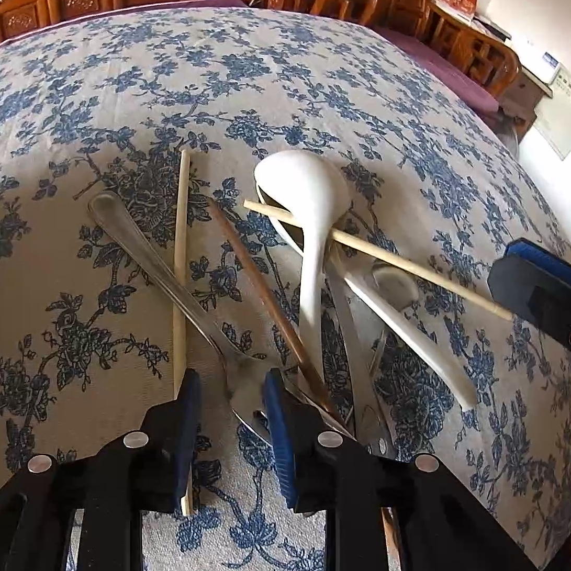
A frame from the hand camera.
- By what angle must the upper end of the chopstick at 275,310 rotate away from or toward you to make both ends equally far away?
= turn it toward me by 19 degrees
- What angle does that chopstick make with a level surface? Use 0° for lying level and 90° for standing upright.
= 2 degrees
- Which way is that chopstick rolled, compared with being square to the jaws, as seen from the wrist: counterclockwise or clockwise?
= CCW
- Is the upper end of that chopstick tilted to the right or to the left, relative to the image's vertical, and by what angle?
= left by 30 degrees
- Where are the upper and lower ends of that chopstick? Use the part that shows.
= 209,198 and 338,424
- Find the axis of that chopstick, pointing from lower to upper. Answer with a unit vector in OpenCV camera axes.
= [-0.49, -0.81, 0.33]
